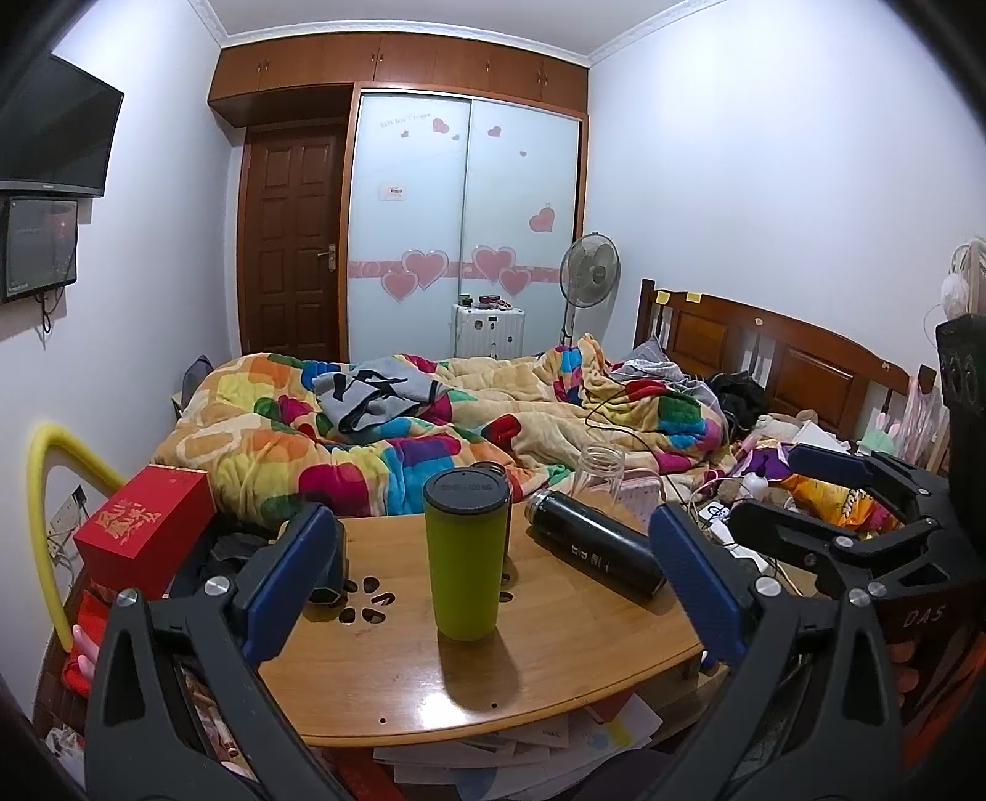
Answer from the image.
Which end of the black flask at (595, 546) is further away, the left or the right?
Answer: Left.
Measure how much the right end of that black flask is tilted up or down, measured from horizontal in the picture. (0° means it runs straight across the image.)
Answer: Down by 33°.
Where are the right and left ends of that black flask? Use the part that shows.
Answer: (662, 588) and (529, 501)
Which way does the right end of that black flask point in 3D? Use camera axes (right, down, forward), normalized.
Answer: x=0.66, y=0.35, z=-0.67
